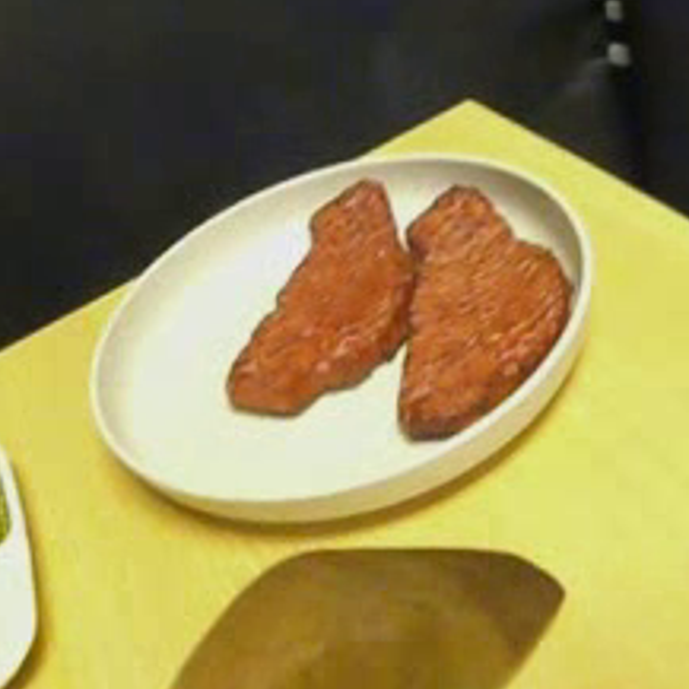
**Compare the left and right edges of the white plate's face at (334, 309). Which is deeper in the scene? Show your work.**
Normal (right, down, forward): x=-0.50, y=-0.60, z=-0.63
Result: Left

